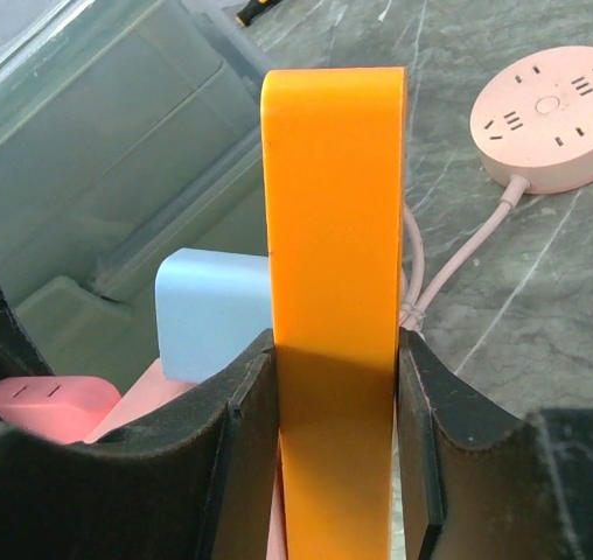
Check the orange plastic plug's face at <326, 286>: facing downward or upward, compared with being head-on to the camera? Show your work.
Normal (right, down, forward): (-0.19, 0.43, -0.88)
Result: Down
